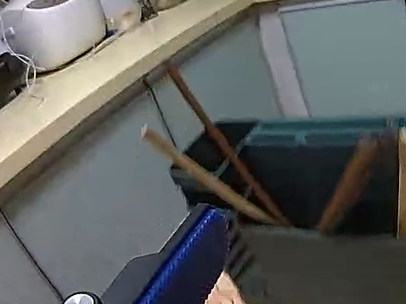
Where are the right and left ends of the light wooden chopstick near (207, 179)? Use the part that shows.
(275, 227) and (141, 129)

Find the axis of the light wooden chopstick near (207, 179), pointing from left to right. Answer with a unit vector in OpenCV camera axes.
(0.73, 0.55, 0.41)

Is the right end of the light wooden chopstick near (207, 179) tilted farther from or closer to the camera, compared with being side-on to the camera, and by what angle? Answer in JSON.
{"direction": "farther", "degrees": 27}

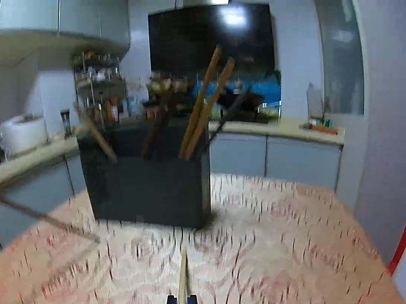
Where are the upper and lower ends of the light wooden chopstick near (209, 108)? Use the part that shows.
(233, 58) and (185, 159)

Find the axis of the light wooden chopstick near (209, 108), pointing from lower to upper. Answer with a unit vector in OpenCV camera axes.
(0.35, -0.70, -0.62)

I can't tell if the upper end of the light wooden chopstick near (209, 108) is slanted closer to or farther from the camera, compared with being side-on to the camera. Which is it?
closer

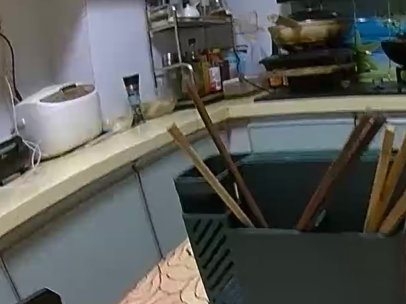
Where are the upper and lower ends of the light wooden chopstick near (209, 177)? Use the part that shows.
(169, 126) and (250, 227)

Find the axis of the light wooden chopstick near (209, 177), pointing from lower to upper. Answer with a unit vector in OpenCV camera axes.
(-0.59, -0.75, -0.30)

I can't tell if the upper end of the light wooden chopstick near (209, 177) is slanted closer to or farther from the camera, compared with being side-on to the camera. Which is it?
closer

